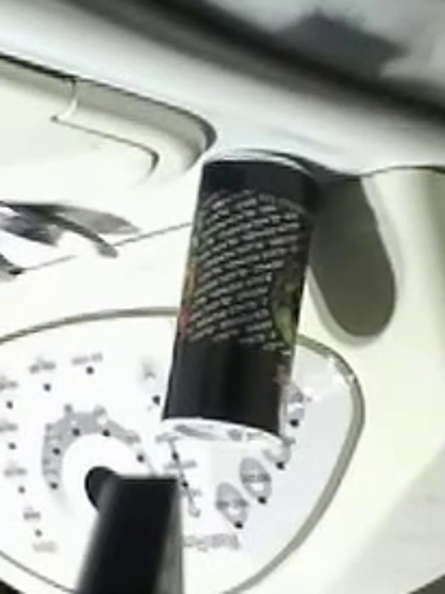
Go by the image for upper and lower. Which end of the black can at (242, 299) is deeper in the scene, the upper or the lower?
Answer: Upper.
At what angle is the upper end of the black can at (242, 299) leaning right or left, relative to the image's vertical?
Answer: 5° right.
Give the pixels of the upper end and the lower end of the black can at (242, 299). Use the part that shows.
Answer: (256, 156) and (229, 442)
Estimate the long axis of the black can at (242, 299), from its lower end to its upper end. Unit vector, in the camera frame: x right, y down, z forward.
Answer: (0.09, -0.94, 0.32)
